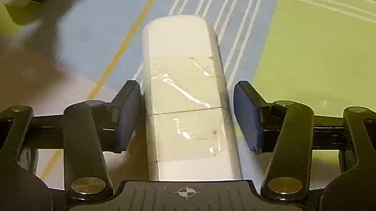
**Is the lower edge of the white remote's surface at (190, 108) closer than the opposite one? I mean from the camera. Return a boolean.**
True

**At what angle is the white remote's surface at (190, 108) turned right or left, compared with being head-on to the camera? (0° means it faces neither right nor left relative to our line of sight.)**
0°.

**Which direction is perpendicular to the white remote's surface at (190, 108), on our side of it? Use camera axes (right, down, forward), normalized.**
(0.00, -0.41, -0.91)

